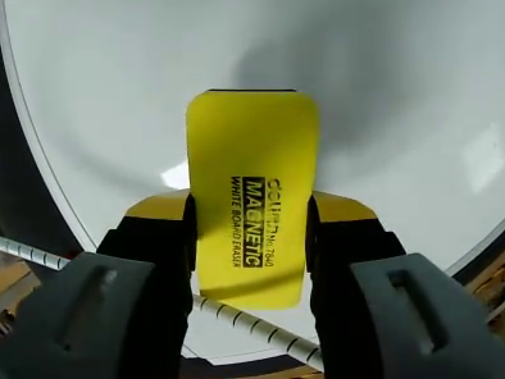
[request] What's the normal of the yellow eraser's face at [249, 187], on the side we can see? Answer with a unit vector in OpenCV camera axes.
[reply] [0.00, 0.38, -0.93]
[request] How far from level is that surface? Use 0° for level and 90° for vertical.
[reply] 4 degrees.
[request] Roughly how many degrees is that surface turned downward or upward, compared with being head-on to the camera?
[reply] 22 degrees down.
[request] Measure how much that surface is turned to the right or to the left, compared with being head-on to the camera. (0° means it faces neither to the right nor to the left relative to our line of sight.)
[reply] 1 degree left.
